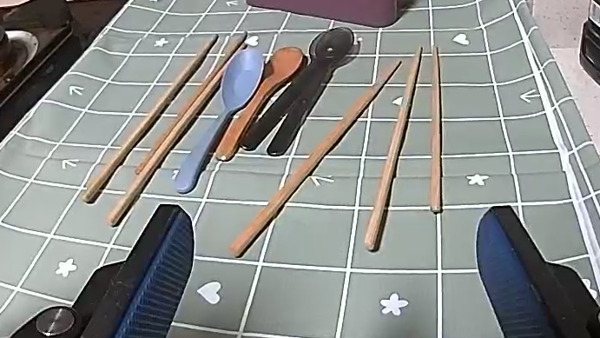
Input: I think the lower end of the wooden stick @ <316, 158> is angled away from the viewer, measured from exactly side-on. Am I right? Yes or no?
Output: No.
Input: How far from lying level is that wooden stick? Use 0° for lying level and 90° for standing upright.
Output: 2 degrees.
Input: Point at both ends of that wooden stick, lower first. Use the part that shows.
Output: <231, 254> and <399, 60>
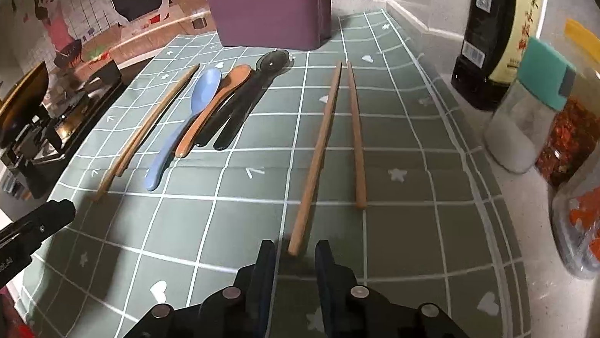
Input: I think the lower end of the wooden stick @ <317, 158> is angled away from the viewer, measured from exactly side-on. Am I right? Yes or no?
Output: No.
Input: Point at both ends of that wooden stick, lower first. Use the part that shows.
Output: <292, 255> and <340, 61>
